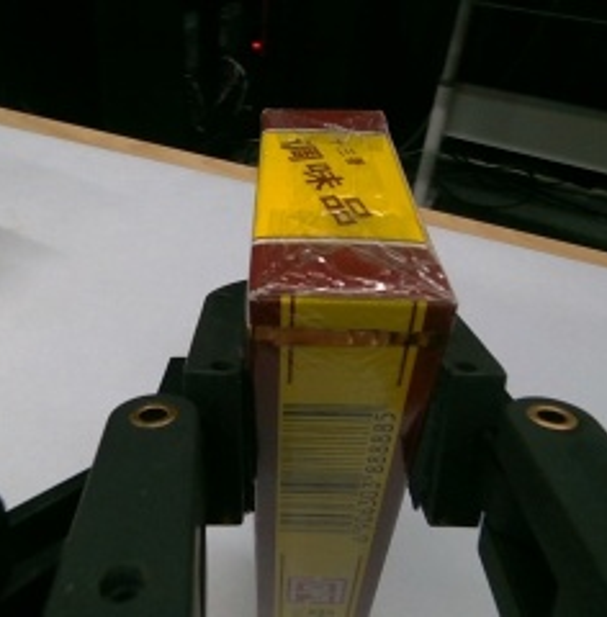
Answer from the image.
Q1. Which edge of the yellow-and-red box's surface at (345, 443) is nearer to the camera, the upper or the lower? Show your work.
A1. Normal (right, down, forward): [0.02, 0.54, -0.84]
Result: Upper.

